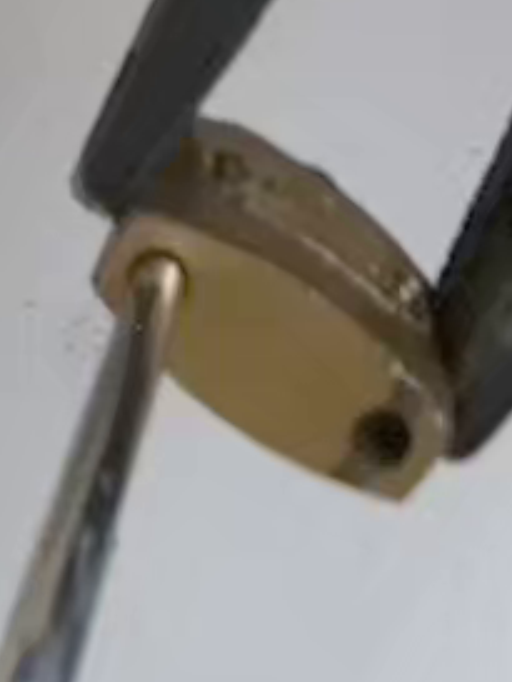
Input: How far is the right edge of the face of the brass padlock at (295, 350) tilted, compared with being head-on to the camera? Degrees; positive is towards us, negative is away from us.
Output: 1
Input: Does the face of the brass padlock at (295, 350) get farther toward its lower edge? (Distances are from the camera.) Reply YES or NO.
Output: YES
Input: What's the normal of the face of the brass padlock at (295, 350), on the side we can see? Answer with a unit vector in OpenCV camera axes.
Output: x=-0.05, y=0.39, z=-0.92
